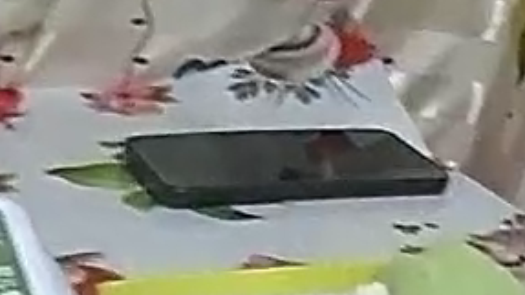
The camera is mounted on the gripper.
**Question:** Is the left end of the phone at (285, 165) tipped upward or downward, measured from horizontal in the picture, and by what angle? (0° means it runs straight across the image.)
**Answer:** 3 degrees downward

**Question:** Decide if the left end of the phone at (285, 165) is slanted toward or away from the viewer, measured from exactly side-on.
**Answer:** Toward the viewer

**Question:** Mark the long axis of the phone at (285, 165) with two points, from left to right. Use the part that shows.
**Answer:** (124, 176) and (447, 161)

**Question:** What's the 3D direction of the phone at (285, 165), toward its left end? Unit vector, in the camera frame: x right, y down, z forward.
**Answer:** x=-0.91, y=0.03, z=-0.42

